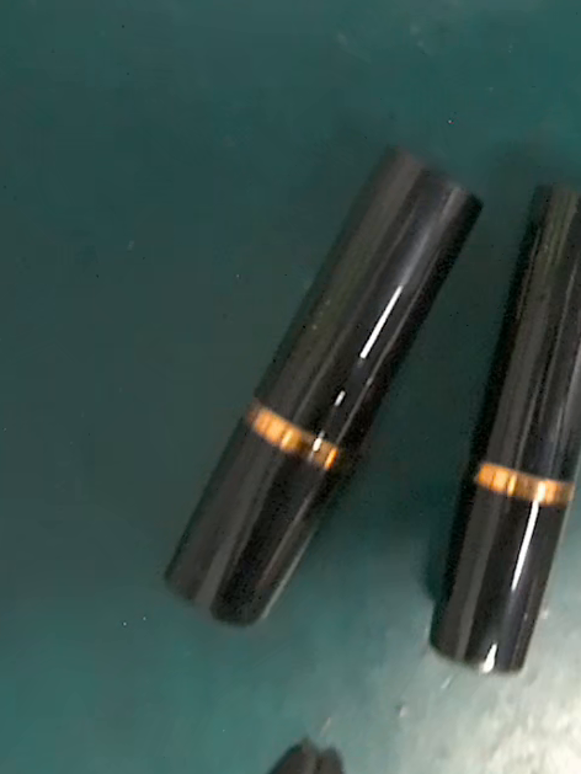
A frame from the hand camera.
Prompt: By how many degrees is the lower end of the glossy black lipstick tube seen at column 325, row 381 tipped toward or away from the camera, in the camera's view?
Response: 11 degrees away.

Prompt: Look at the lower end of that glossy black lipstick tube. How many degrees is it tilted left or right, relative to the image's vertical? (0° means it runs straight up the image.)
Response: 27 degrees left.

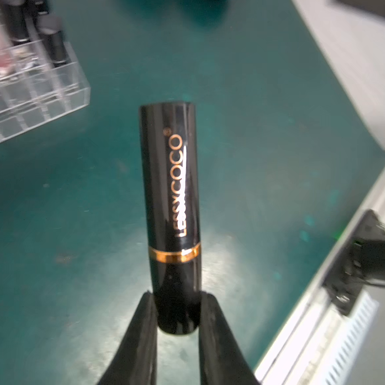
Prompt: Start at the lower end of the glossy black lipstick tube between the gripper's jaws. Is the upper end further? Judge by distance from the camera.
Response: No.

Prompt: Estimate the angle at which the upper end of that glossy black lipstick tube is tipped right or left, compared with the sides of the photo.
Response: 4 degrees left.

